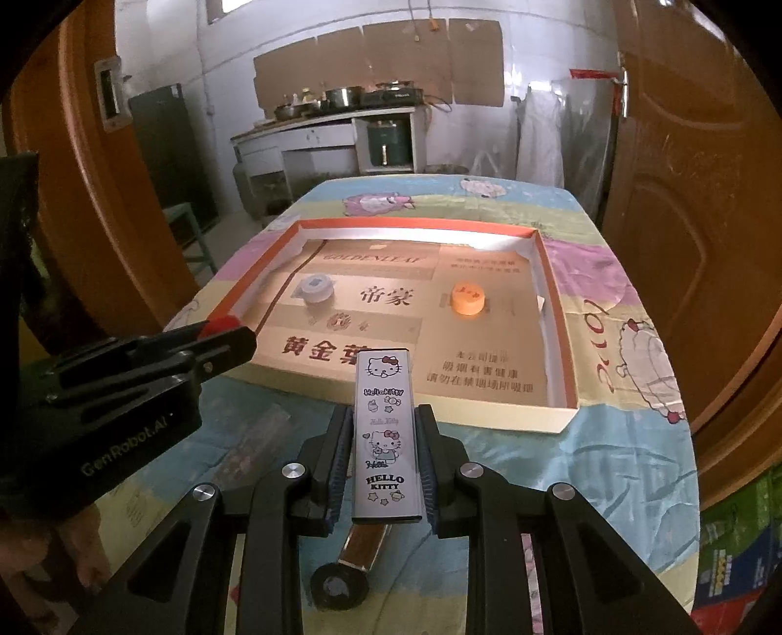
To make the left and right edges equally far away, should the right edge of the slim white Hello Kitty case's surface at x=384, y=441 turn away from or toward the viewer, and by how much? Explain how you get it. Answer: Normal (right, down, forward): x=-0.02, y=-0.75, z=-0.66
Result: turn it away from the viewer by 2°
